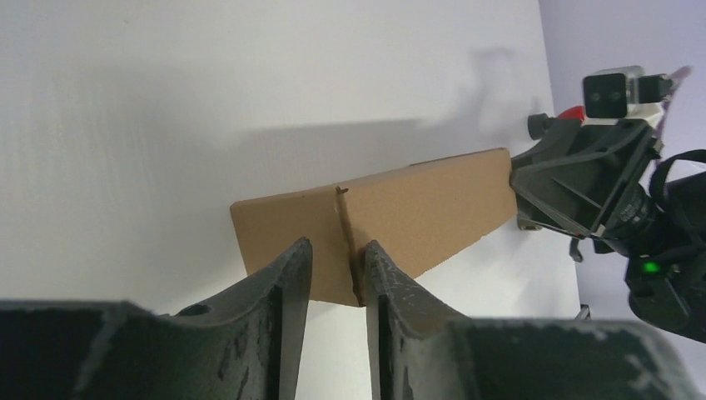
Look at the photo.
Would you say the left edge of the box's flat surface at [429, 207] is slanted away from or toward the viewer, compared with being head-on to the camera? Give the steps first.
Normal (right, down, forward): x=0.72, y=-0.09, z=-0.69
Result: Toward the viewer
